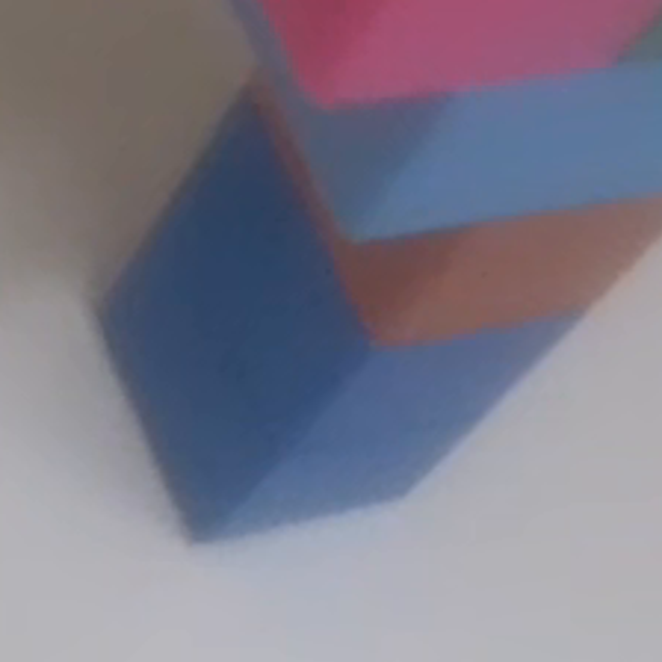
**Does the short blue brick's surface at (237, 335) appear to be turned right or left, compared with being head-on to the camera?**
Left.

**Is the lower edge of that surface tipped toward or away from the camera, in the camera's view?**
Away.

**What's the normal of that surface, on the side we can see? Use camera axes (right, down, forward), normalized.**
x=-0.70, y=0.15, z=-0.70

